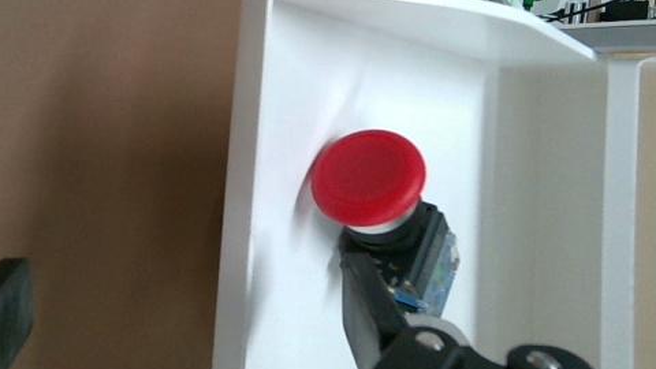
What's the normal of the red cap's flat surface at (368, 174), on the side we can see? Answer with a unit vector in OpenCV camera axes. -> (-0.23, -0.41, -0.88)
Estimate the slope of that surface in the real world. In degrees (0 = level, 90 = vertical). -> 79 deg.
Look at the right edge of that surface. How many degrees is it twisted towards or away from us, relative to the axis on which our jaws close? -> 22 deg towards.
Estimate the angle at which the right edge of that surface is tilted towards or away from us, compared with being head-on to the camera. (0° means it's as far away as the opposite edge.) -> 11 deg towards.
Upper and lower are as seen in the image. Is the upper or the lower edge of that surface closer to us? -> Lower.
